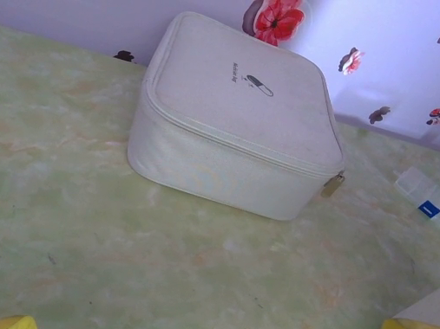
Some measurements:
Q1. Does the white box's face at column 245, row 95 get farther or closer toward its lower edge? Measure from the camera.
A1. closer

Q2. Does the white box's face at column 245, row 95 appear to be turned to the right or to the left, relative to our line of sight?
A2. right

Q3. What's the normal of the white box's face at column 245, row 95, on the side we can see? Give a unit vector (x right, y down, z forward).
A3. x=0.38, y=-0.67, z=-0.64

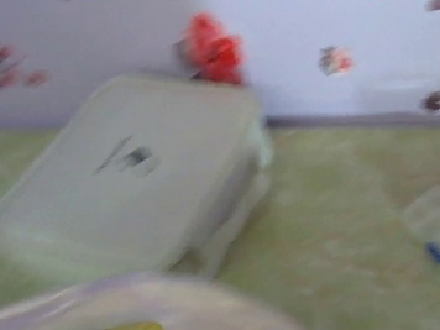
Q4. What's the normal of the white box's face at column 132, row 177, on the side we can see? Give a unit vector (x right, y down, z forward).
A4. x=-0.30, y=-0.61, z=-0.73

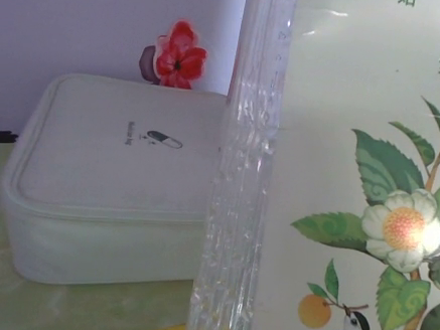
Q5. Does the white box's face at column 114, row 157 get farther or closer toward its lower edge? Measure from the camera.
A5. closer

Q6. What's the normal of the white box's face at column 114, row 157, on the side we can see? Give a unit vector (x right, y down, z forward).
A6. x=0.17, y=-0.81, z=-0.57

